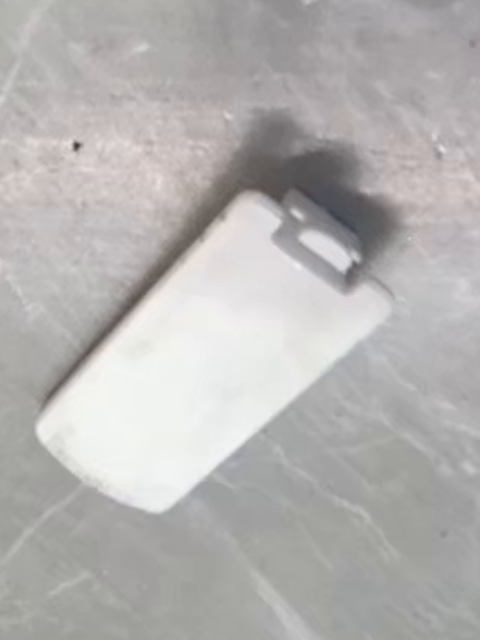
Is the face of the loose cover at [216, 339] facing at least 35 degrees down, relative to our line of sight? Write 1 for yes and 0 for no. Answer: 1
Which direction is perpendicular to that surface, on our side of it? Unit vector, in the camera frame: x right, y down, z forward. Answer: [-0.21, 0.67, -0.71]
